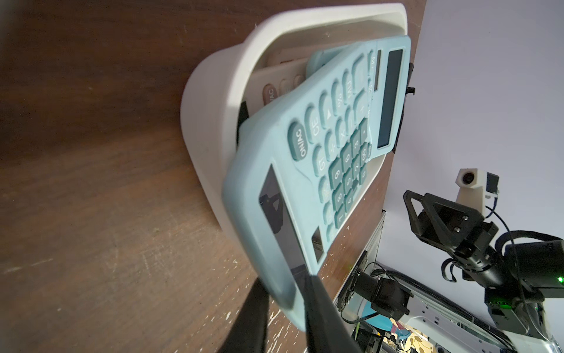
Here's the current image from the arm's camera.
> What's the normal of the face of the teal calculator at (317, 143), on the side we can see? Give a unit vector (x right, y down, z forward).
x=0.79, y=0.13, z=-0.60
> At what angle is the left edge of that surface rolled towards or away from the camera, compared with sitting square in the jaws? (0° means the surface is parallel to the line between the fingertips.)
Towards by 53 degrees.
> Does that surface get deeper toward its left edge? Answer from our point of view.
Nope.
